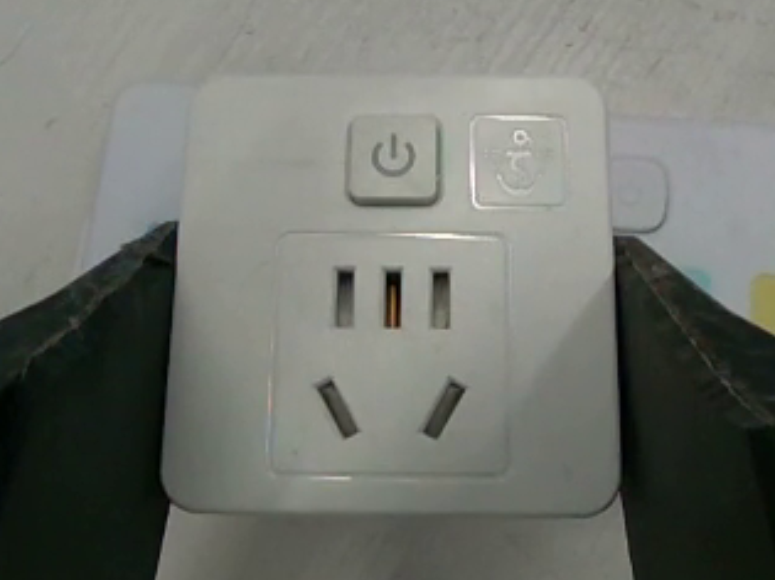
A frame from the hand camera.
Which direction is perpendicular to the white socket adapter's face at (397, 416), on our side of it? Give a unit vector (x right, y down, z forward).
x=-0.07, y=-0.12, z=-0.99
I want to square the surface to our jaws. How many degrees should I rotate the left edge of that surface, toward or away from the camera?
0 degrees.
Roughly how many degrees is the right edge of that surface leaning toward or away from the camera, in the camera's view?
Toward by 3 degrees.
